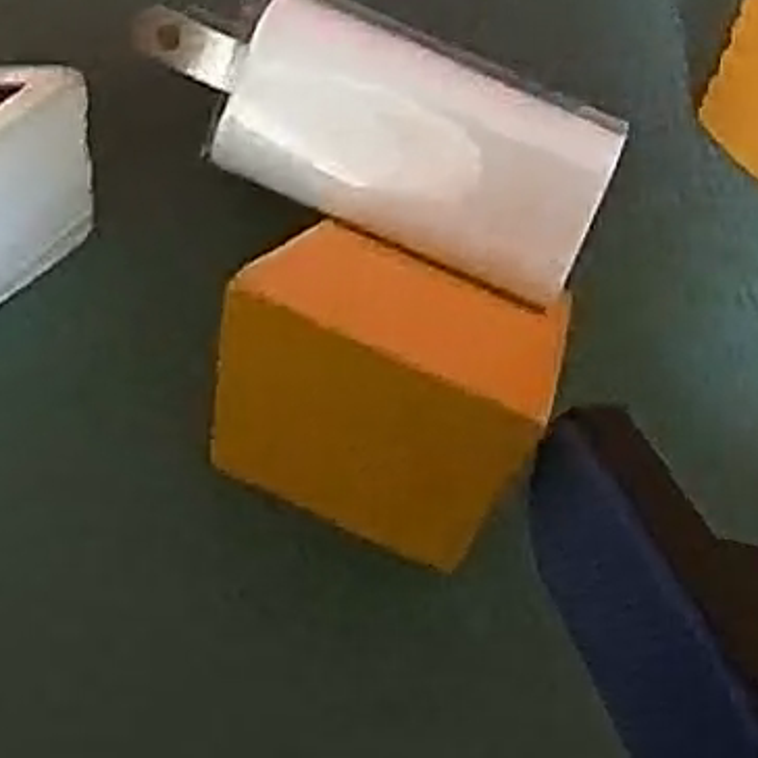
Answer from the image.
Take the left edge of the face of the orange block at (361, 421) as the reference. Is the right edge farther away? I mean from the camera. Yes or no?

No

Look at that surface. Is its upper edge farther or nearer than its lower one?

Nearer

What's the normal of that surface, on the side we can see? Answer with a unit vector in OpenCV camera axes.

x=-0.40, y=0.75, z=-0.52

